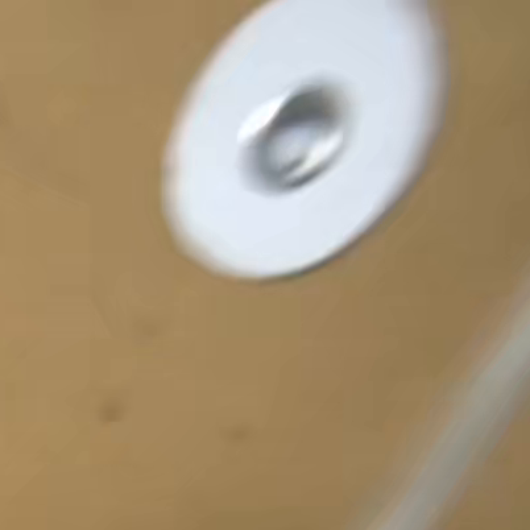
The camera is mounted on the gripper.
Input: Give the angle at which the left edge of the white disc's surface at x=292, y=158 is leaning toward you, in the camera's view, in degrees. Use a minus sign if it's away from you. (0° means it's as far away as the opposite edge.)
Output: 9
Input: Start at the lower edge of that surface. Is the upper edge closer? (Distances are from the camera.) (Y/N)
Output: Y
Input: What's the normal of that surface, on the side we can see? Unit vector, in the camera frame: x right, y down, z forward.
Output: x=0.14, y=0.24, z=-0.96
